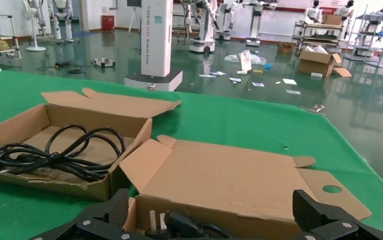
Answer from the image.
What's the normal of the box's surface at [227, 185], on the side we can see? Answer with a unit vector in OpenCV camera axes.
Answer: (0.11, -0.96, -0.24)
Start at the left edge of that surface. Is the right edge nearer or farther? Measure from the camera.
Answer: Farther.
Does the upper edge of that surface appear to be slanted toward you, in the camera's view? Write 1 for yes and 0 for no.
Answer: 0
